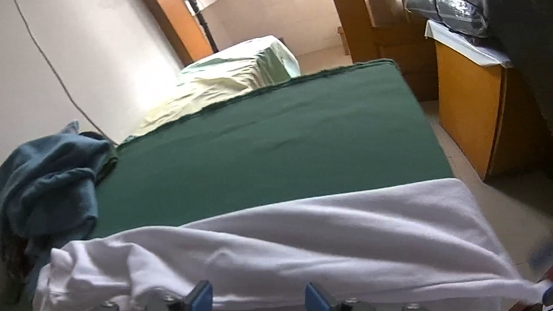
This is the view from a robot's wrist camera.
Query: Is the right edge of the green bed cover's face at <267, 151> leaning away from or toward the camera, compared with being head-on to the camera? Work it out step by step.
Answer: Normal (right, down, forward): (-0.34, -0.72, -0.60)
Result: toward the camera
